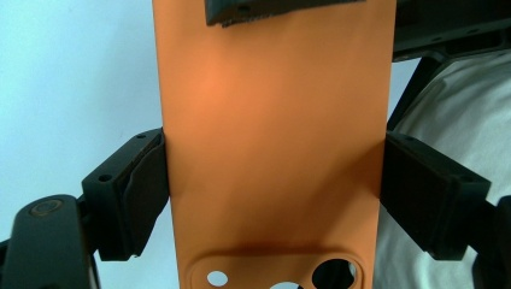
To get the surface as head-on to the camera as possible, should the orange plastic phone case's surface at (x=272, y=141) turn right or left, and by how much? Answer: Turn it left by 5°.
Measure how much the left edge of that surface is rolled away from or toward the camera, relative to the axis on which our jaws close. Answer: Toward the camera by 1°.
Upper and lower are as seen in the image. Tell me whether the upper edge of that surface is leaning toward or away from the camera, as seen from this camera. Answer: Toward the camera.
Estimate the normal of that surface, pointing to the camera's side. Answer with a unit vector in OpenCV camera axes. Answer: [0.01, 0.20, -0.98]
